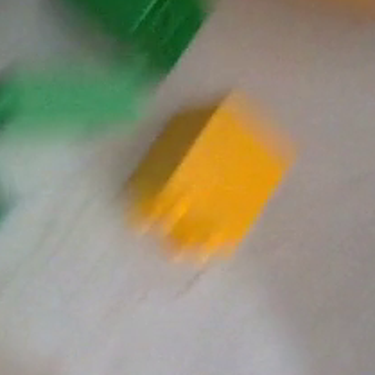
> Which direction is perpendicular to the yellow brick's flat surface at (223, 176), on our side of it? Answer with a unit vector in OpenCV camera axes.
x=0.47, y=-0.02, z=-0.88
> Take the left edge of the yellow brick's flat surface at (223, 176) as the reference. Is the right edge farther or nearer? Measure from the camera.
Farther
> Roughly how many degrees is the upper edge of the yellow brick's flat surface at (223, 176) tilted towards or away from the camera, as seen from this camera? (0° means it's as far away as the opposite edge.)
2 degrees away
